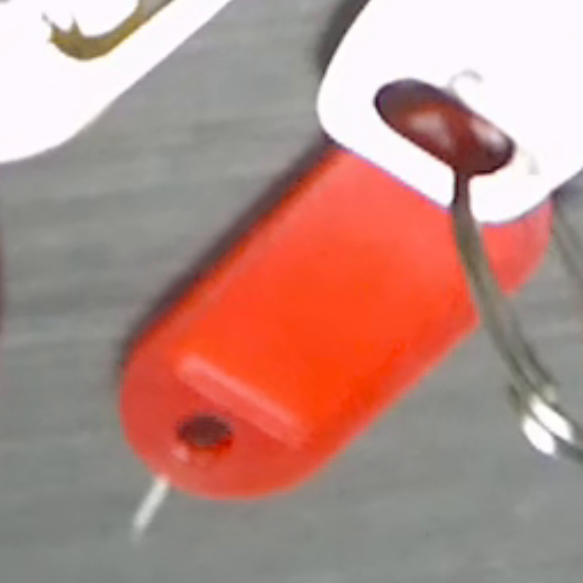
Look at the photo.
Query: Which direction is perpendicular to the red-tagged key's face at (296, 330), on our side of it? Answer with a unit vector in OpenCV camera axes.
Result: [0.02, 0.78, -0.62]
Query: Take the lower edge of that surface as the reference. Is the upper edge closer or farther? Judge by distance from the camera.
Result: closer
